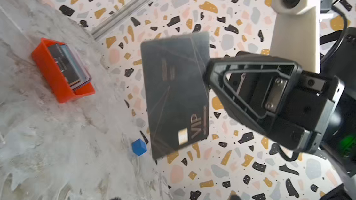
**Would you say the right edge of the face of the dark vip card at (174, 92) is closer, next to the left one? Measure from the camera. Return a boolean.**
False

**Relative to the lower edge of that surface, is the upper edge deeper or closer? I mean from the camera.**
Closer

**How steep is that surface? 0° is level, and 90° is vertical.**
69°

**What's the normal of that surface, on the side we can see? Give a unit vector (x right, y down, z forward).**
(0.48, 0.28, -0.83)

